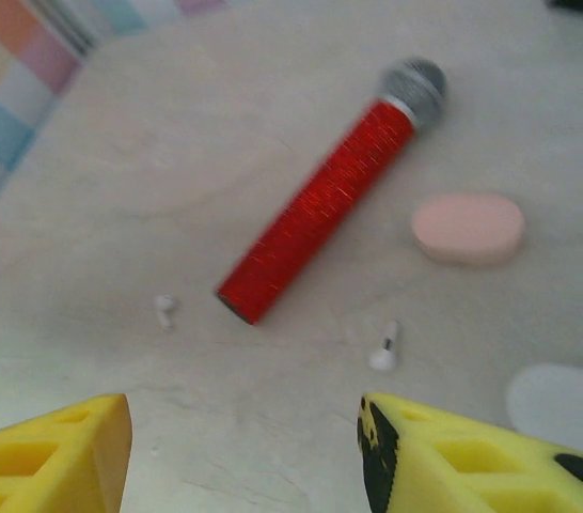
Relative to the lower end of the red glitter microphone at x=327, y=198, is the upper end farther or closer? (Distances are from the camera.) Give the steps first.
Ends: upper x=436, y=65; lower x=233, y=312
Axis, lower to upper (right, down, forward): x=0.63, y=-0.77, z=0.08
Result: Farther.
